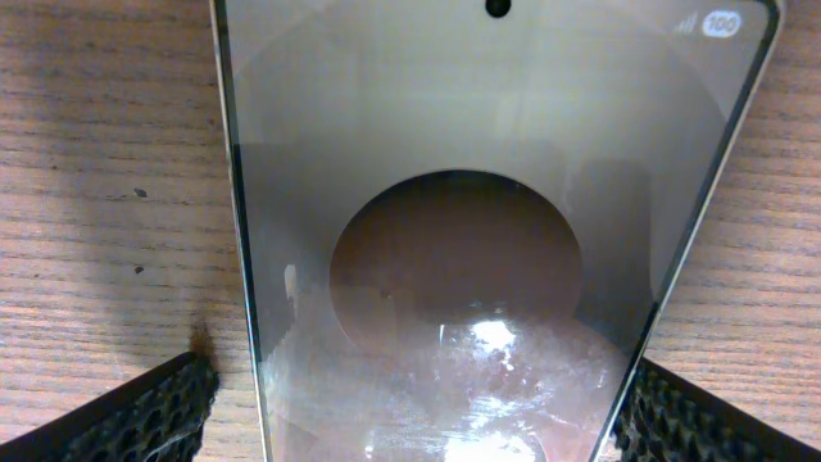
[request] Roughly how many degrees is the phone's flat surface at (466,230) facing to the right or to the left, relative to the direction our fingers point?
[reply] 0 degrees
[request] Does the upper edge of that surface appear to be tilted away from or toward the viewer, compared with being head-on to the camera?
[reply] Toward
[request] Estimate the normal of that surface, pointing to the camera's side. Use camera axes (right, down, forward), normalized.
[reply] x=0.00, y=0.40, z=-0.91
